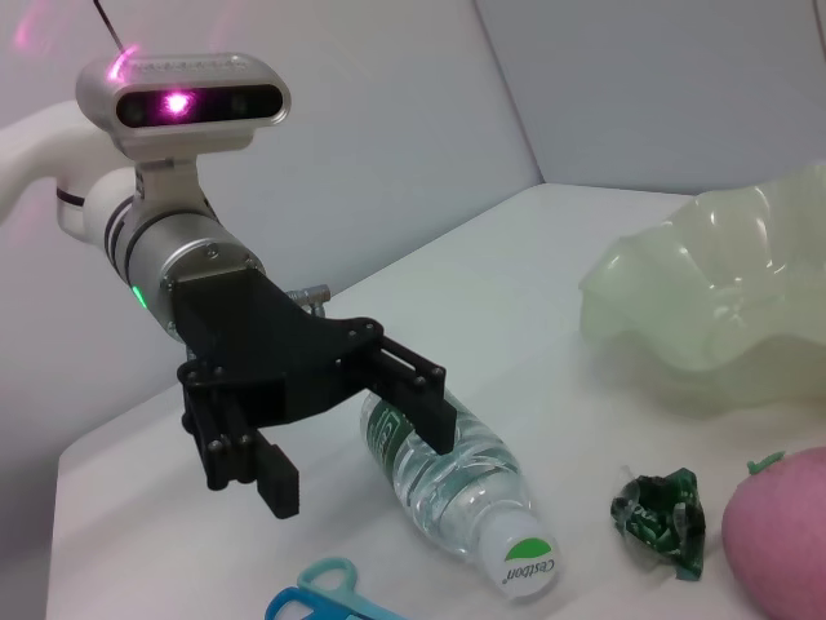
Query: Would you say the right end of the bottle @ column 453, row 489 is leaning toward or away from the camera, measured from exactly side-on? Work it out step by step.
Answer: Ends: right column 553, row 580; left column 359, row 405
Axis, left to right (right, down, forward): (0.49, 0.28, -0.83)
Result: Toward.
